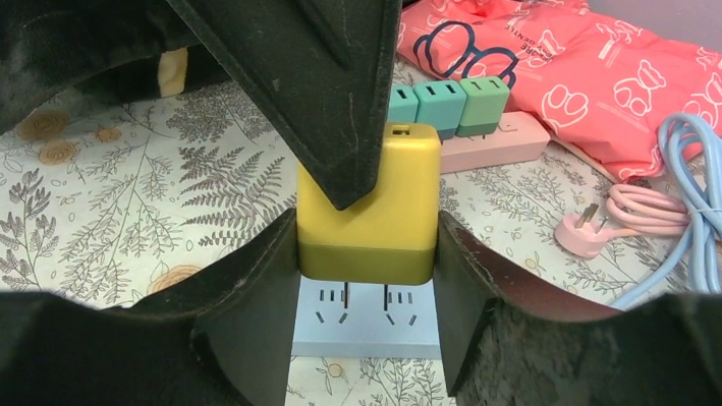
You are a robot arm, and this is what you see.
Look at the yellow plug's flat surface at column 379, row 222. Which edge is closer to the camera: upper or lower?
the upper edge
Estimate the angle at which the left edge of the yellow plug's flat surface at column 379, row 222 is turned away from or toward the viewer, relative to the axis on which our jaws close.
2° away from the viewer
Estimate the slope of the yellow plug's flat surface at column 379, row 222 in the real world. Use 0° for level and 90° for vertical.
60°
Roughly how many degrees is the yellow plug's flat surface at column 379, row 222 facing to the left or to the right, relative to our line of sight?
1° to the left
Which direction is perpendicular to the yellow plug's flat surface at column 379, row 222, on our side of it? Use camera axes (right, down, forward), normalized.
[-0.06, 0.34, -0.94]
